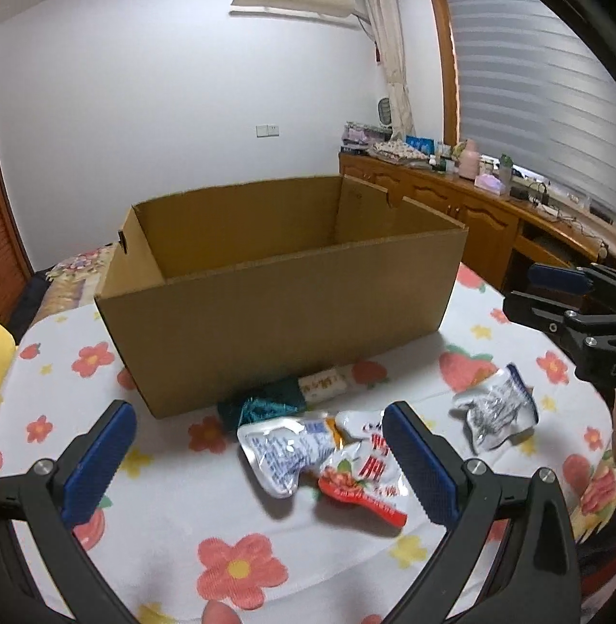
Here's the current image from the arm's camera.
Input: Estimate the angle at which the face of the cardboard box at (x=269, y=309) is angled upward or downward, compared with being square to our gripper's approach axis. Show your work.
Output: Normal (right, down, forward): [0.43, 0.58, -0.69]
Fingers: [-0.16, -0.24, 0.96]
Result: down by 24 deg
